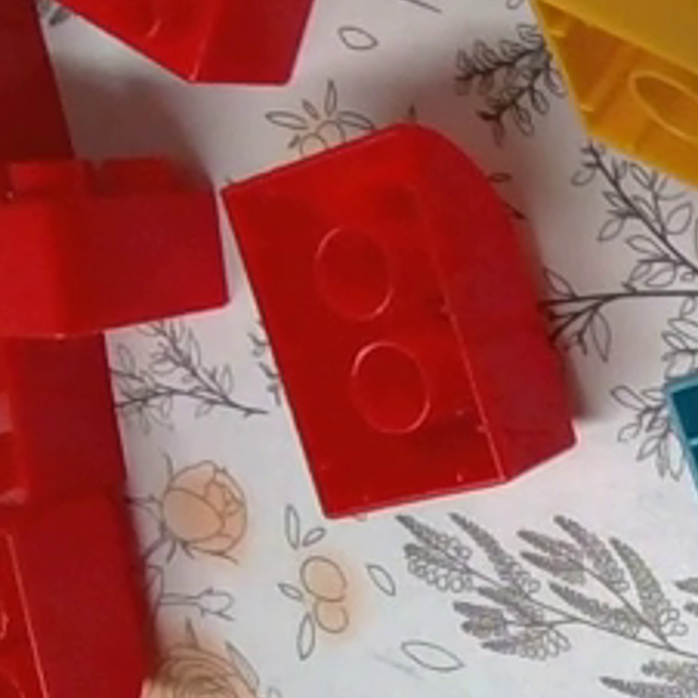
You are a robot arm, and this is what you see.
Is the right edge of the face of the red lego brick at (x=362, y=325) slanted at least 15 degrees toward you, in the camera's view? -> Yes
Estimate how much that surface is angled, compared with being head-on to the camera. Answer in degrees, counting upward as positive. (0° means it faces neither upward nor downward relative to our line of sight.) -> -9
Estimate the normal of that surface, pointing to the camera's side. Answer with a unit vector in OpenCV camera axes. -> [-0.55, 0.14, -0.82]
